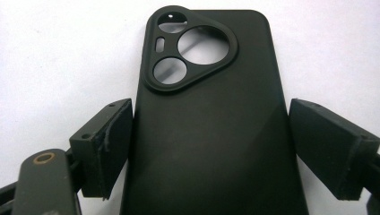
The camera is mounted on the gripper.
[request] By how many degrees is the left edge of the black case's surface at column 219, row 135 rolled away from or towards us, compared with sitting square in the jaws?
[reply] 0°
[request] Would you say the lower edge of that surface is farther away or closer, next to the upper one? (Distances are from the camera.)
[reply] Closer
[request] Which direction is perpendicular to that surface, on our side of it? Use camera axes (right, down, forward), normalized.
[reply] x=-0.01, y=-0.37, z=-0.93
